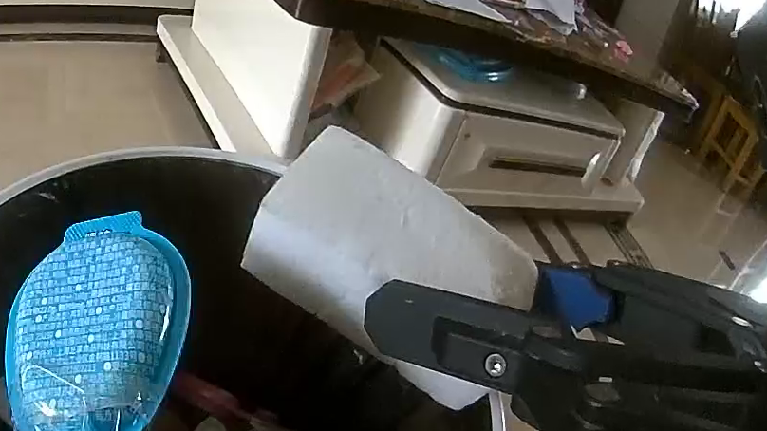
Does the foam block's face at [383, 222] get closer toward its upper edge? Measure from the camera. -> No
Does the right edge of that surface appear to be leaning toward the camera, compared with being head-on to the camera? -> No
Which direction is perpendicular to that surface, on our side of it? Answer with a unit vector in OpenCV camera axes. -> [0.39, -0.63, -0.67]
